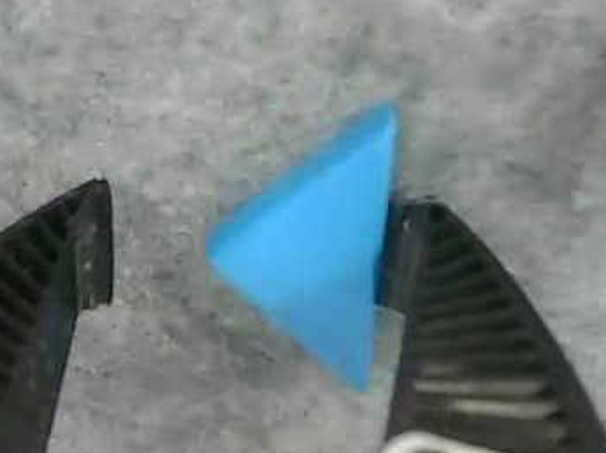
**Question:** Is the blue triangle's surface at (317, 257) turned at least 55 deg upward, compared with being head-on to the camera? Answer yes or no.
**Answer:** No

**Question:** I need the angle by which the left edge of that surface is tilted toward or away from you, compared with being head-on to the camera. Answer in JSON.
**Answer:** {"direction": "toward", "degrees": 6}

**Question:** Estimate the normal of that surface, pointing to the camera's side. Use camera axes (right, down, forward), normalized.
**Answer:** (0.07, 0.56, -0.82)

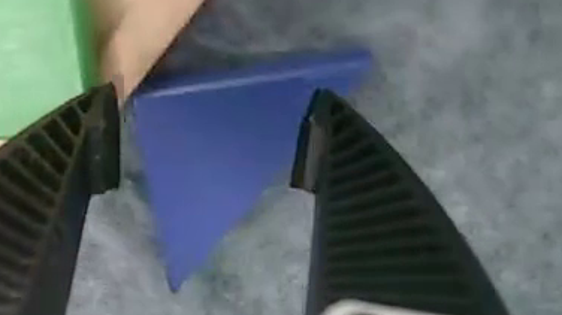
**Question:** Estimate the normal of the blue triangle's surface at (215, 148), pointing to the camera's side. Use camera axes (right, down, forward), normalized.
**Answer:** (0.13, 0.49, -0.86)

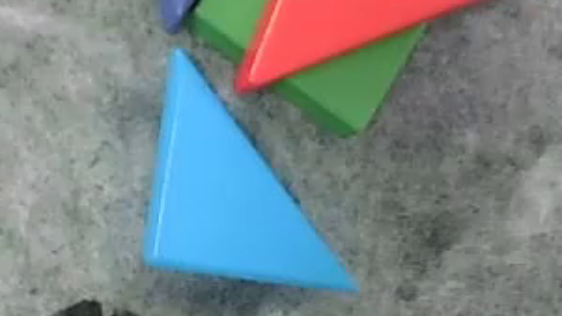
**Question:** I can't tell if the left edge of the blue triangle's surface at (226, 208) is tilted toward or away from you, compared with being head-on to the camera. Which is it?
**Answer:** Toward

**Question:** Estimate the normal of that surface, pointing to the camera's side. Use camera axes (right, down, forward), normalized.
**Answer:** (0.23, -0.01, -0.97)

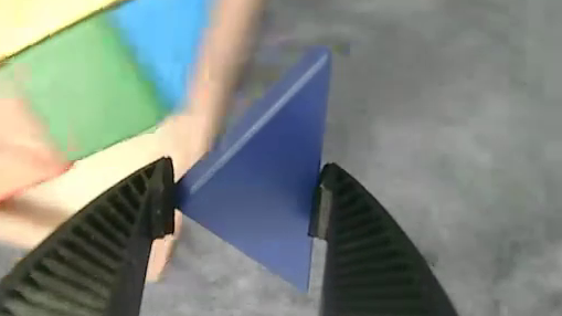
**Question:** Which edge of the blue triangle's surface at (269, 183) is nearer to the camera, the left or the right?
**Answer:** Left

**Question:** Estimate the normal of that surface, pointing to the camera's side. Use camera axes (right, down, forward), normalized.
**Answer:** (0.34, 0.62, -0.71)

